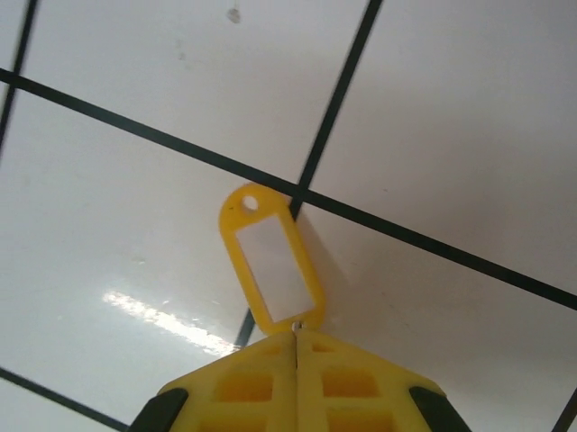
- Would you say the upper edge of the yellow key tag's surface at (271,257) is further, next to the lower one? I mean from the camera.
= no
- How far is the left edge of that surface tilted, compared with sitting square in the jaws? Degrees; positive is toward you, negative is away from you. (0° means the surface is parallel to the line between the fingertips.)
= -7
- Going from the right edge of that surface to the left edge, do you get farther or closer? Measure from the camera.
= farther
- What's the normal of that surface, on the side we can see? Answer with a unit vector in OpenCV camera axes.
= [-0.13, 0.11, -0.99]
